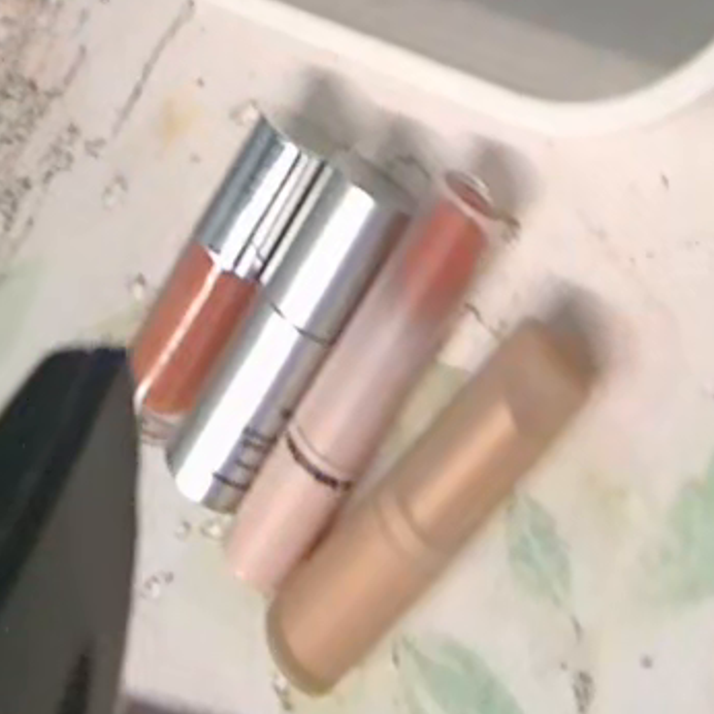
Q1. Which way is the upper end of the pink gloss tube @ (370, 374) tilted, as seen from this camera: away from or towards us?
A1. towards us

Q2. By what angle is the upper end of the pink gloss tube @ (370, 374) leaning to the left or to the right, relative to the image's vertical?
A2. 31 deg to the right

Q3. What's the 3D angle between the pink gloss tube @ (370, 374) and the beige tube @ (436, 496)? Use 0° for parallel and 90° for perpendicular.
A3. 12 deg

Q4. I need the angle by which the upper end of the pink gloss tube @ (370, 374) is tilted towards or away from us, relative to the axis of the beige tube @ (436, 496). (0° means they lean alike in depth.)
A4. 6 deg away from us

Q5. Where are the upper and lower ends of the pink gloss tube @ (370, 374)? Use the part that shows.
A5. (482, 189) and (246, 581)

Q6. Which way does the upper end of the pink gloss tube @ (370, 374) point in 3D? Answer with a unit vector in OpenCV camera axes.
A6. [0.55, -0.77, -0.33]

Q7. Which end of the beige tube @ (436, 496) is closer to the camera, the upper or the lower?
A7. the upper end

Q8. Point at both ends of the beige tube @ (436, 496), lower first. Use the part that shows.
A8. (283, 672) and (575, 337)

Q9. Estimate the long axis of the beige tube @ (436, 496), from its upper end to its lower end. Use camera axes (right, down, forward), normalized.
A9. [-0.65, 0.63, 0.43]

